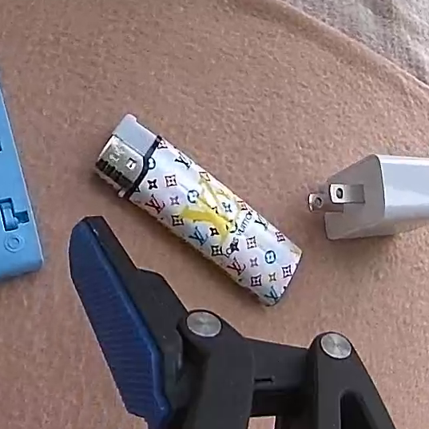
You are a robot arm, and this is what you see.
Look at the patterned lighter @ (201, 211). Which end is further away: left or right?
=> right
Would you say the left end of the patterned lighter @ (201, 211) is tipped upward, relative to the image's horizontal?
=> yep
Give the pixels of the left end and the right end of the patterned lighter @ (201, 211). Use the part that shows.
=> (109, 138) and (290, 287)
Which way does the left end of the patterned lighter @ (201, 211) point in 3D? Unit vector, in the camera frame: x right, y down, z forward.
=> x=-0.76, y=-0.60, z=-0.23
